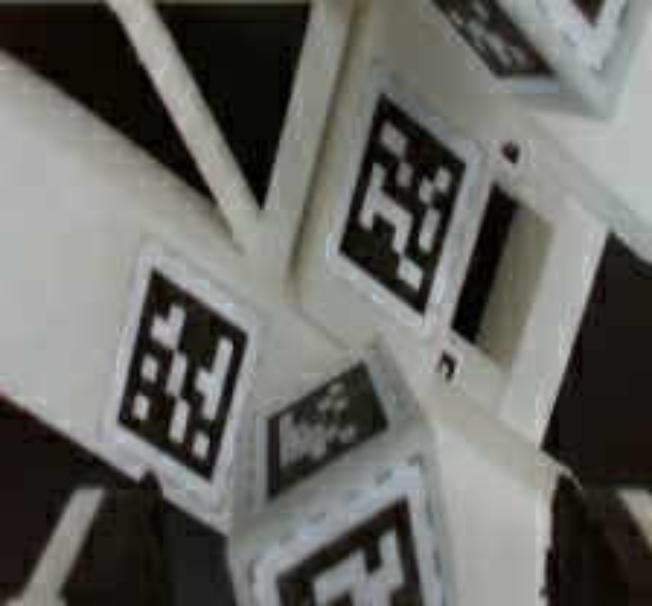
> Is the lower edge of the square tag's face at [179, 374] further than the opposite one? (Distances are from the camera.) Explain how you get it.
Normal (right, down, forward): (0.11, 0.25, -0.96)
Result: yes
